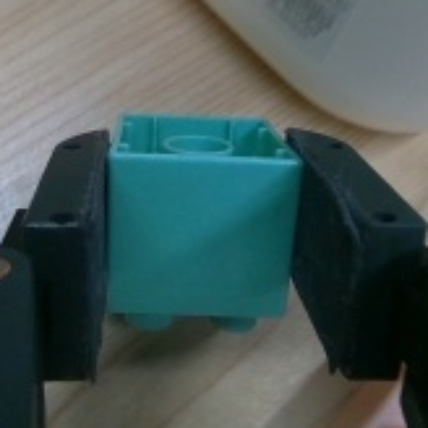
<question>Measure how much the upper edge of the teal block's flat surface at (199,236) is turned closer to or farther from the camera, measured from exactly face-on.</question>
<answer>17° closer to the camera.</answer>
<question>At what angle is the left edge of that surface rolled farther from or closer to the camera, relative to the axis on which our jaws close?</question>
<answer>0°.</answer>
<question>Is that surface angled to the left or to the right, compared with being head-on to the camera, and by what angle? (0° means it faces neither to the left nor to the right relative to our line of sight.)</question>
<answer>6° to the right.</answer>
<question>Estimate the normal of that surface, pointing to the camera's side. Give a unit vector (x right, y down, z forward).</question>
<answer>x=0.13, y=0.25, z=-0.96</answer>
